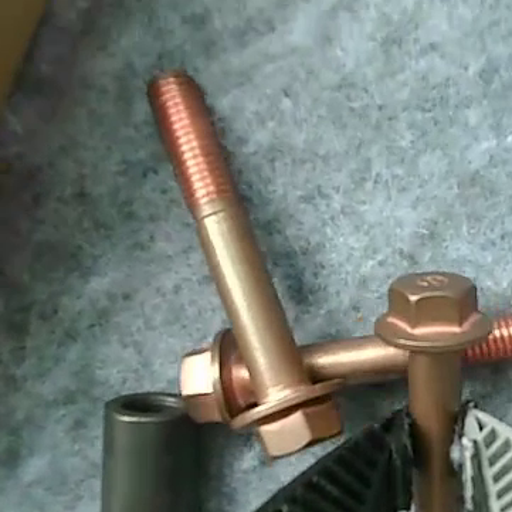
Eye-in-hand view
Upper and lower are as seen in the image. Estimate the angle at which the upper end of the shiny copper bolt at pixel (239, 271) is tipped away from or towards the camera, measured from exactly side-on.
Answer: Away by 21°.
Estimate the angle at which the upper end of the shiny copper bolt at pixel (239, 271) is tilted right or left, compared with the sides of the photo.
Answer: Left by 20°.
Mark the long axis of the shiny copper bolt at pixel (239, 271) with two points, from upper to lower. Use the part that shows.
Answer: (166, 73) and (304, 447)
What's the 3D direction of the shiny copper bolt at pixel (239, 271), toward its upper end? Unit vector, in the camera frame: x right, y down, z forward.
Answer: (-0.30, -0.89, 0.35)
